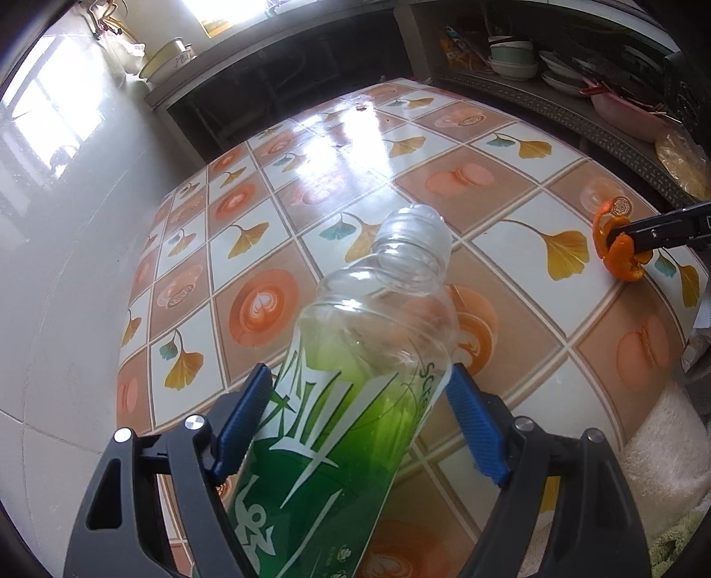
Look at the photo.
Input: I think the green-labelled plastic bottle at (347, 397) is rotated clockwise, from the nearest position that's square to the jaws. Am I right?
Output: Yes
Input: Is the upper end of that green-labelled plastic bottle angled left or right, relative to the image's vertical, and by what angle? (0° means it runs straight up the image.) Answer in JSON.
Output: {"direction": "right", "degrees": 25}
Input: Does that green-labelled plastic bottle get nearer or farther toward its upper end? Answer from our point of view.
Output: Farther
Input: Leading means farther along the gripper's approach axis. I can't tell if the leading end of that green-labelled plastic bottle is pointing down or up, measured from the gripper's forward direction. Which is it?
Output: Up
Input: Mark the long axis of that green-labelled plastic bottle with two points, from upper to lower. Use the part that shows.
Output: (428, 206) and (257, 576)
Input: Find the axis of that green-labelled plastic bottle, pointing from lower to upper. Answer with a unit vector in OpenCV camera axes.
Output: (0.40, -0.77, 0.50)
